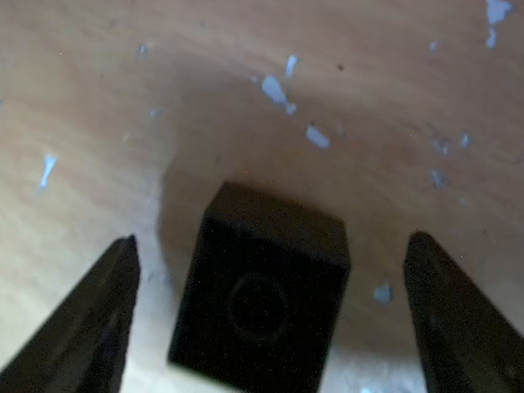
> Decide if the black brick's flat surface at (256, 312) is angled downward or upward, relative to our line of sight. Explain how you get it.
Normal (right, down, forward): (-0.07, 0.30, -0.95)
Result: down
